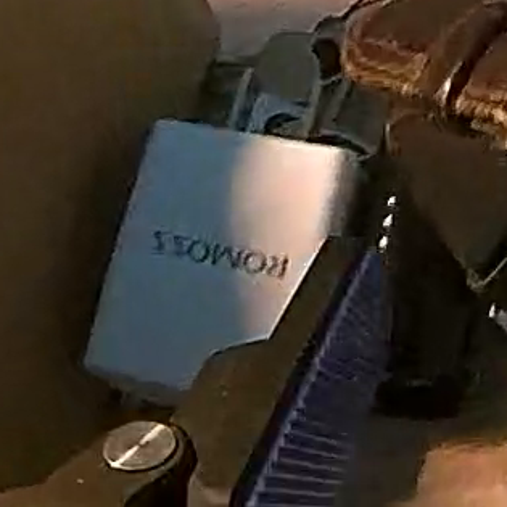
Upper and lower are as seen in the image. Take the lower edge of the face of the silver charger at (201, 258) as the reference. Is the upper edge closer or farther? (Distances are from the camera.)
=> Farther
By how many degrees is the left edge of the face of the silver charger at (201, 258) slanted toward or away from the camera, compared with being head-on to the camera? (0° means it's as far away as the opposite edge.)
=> Away by 19°
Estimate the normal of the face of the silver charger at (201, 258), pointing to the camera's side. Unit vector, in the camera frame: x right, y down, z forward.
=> (-0.26, -0.32, -0.91)
